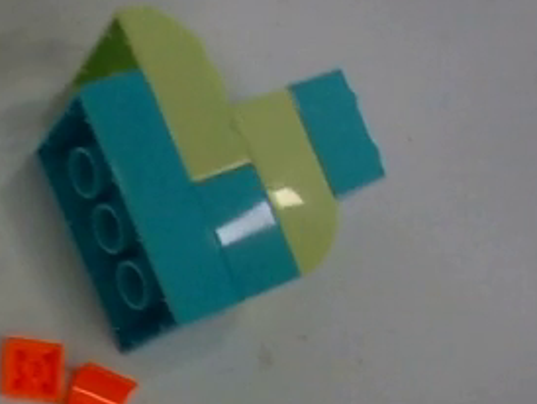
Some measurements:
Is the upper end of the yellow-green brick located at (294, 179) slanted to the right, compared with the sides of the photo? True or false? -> false
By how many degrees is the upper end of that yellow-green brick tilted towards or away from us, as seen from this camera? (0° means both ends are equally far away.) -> away from us by 8°
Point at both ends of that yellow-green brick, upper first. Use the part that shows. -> (259, 92) and (327, 263)
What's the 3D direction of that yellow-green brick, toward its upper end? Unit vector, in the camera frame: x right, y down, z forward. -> x=-0.40, y=-0.91, z=0.12
